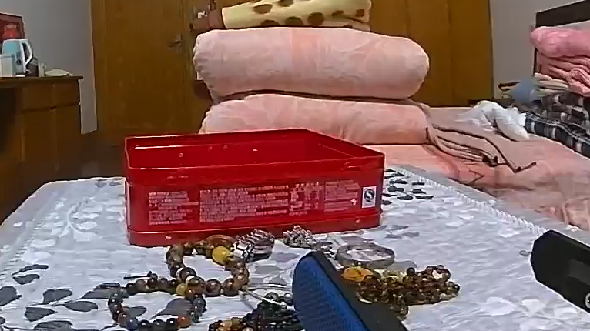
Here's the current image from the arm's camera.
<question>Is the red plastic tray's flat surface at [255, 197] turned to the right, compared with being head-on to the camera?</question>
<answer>yes</answer>
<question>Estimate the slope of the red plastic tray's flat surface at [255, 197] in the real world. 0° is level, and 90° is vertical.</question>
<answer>88 degrees</answer>
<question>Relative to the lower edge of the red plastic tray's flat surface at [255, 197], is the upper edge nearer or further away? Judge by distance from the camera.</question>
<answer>nearer</answer>
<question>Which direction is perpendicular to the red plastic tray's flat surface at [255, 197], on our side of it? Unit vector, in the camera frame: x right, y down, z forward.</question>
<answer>x=0.36, y=0.16, z=-0.92</answer>
